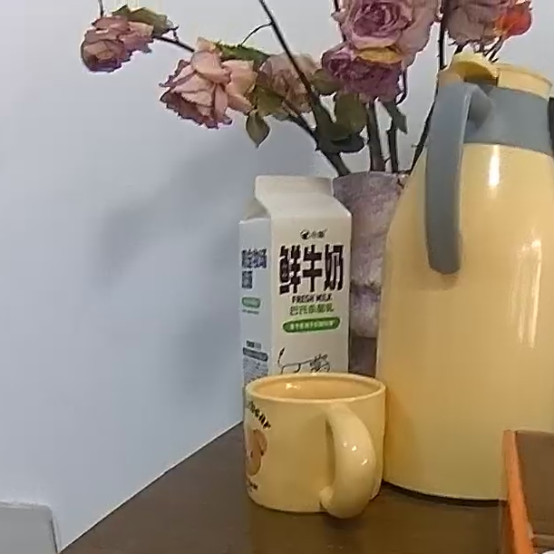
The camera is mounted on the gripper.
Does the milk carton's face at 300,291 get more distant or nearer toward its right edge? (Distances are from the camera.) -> more distant
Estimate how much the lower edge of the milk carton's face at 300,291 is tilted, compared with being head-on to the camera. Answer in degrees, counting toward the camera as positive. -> -3
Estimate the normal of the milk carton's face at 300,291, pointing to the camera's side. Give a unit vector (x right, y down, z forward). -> (0.38, 0.02, -0.92)
